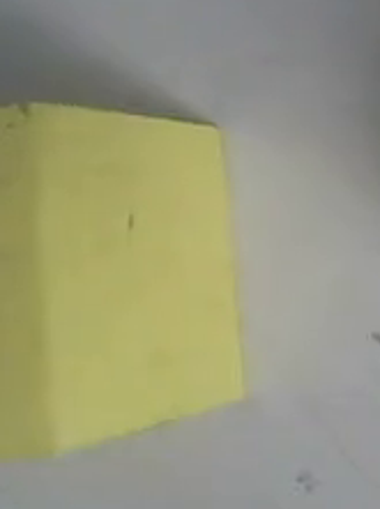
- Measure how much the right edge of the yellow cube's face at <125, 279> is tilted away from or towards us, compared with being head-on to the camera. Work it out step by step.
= Normal (right, down, forward): x=0.84, y=-0.13, z=-0.52
Result: 55° away.
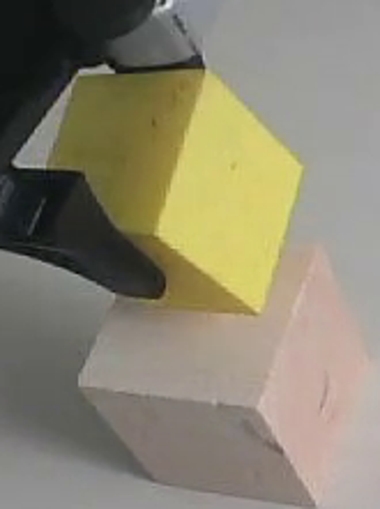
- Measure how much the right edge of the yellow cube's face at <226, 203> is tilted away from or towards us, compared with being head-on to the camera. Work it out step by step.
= Normal (right, down, forward): x=0.74, y=0.19, z=-0.64
Result: 51° away.
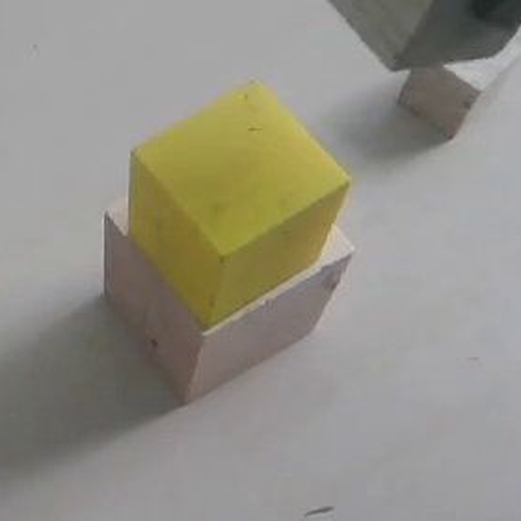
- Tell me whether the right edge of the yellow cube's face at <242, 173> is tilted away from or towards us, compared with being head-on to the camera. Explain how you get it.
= Normal (right, down, forward): x=0.14, y=-0.49, z=-0.86
Result: Away.
